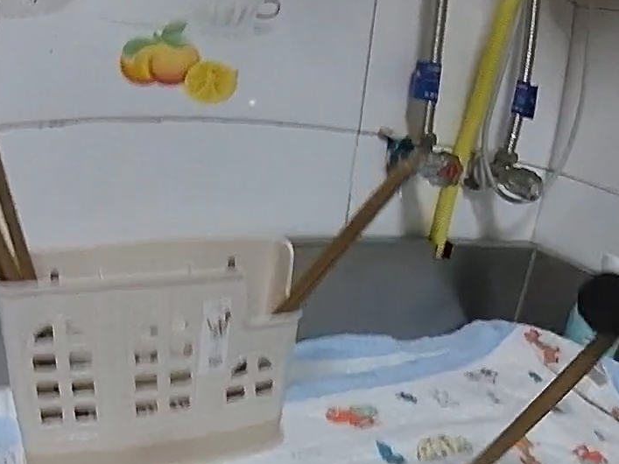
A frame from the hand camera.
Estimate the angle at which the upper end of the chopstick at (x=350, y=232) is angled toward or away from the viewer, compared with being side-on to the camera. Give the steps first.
Ends: upper (x=423, y=148); lower (x=279, y=317)
Axis, lower to upper (right, down, forward): x=0.54, y=-0.70, z=-0.47
Result: Toward the viewer by 27 degrees.
